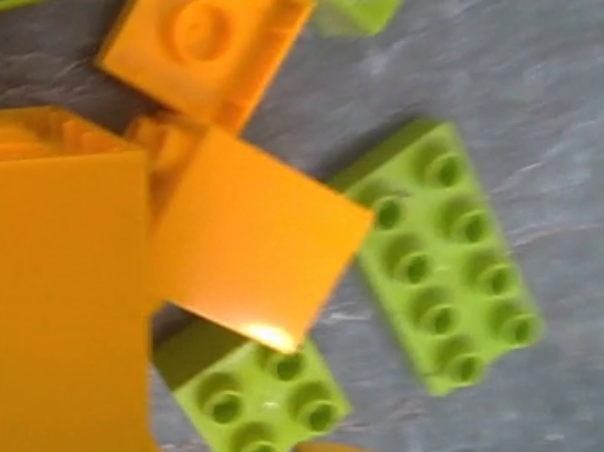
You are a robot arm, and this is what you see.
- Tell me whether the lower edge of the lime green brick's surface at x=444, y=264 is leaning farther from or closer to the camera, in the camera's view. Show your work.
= Normal (right, down, forward): [0.45, 0.26, -0.85]
Result: farther
